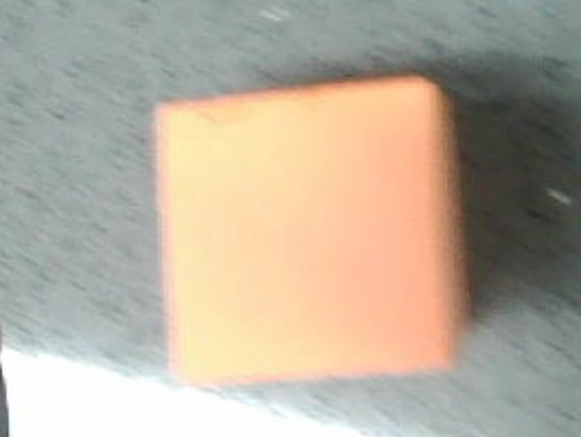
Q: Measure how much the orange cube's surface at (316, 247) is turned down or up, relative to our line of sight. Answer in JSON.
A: {"direction": "down", "degrees": 2}
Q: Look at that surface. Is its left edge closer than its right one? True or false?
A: False.
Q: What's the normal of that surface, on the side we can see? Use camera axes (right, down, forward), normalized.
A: x=-0.21, y=0.00, z=-0.98
